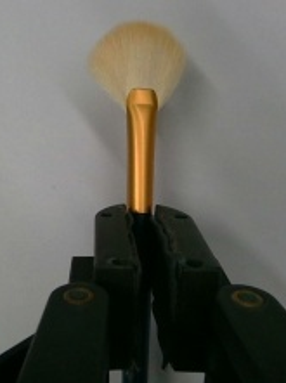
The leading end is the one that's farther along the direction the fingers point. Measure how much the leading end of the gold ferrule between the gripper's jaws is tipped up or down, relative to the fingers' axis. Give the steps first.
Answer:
Ends: upper (141, 89); lower (140, 212)
Axis, lower to upper (right, down, forward): [0.01, -1.00, 0.01]
Fingers: [-0.11, -0.25, 0.96]
Result: up by 75 degrees
